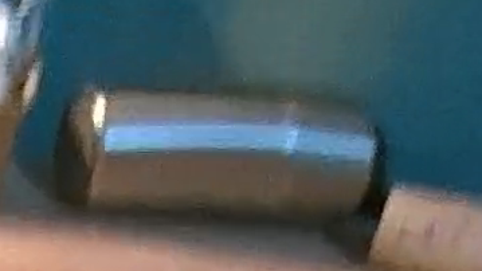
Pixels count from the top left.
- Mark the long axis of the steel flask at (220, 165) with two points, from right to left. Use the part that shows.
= (381, 174) and (58, 172)
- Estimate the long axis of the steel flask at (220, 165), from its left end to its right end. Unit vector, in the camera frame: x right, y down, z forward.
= x=0.91, y=0.04, z=0.40
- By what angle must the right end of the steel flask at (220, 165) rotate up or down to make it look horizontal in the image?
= 0°
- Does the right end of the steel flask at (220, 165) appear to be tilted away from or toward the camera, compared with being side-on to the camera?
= Away
